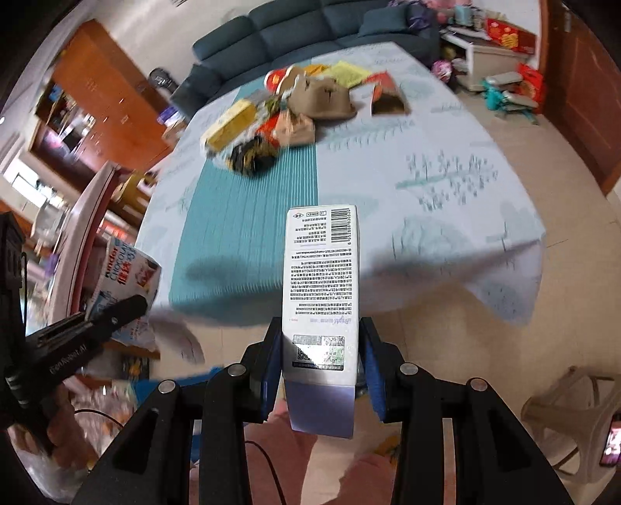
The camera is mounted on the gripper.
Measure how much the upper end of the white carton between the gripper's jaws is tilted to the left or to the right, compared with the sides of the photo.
1 deg to the left.

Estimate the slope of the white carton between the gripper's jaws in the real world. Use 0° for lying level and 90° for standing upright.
17 deg.

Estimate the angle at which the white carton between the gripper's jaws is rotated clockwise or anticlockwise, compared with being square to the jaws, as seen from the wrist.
1 deg anticlockwise.

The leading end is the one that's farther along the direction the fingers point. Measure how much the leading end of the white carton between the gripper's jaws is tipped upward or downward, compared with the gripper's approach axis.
69 deg upward.

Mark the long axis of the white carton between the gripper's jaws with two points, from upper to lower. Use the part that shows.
(317, 205) and (321, 438)

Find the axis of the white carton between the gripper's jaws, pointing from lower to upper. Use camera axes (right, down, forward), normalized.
(-0.01, -0.99, 0.15)

